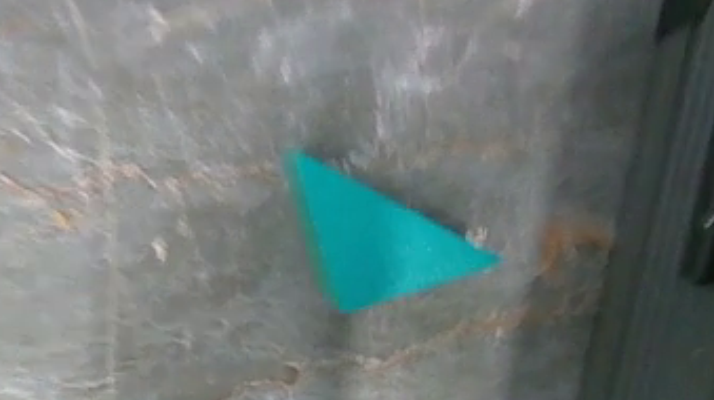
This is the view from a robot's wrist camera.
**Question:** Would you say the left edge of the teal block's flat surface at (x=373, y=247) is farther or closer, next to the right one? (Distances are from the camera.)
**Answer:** Closer

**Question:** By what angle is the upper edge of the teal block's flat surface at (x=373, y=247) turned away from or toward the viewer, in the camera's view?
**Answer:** 4° toward the viewer

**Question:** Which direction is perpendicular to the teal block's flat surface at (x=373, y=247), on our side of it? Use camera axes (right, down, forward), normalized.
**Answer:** (0.17, 0.03, -0.98)

